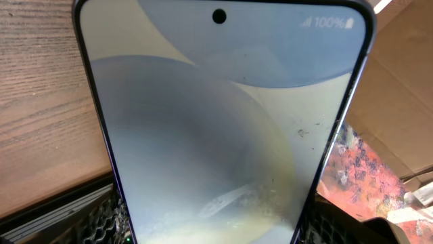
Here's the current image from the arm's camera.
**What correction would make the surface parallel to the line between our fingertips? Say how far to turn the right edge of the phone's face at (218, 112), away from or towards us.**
turn it 2° away from us

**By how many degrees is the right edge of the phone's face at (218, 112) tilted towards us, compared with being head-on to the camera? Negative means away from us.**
2

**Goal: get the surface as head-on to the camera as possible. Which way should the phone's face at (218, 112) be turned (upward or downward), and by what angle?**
turn it 28° upward

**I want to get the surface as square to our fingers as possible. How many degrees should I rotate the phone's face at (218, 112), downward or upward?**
turn it 4° upward

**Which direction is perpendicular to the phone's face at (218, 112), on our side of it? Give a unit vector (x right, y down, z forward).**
(-0.04, 0.50, -0.86)

